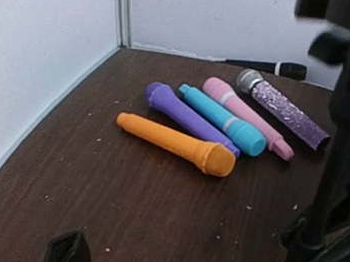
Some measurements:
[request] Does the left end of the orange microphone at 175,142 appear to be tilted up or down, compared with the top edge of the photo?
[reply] Up.
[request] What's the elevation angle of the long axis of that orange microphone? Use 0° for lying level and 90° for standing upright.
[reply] 4 degrees.
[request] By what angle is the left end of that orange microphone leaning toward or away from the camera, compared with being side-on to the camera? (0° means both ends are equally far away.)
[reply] 37 degrees away from the camera.
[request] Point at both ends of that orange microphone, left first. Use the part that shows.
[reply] 117,116 and 233,169
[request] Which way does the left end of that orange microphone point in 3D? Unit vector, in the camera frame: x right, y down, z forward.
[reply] x=-0.73, y=-0.33, z=0.60
